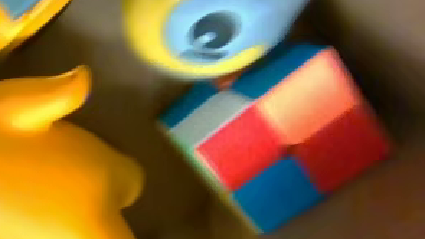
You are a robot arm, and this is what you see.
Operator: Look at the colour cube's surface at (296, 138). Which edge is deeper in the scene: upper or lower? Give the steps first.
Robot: Normal (right, down, forward): (0.34, 0.22, -0.91)
Result: Lower
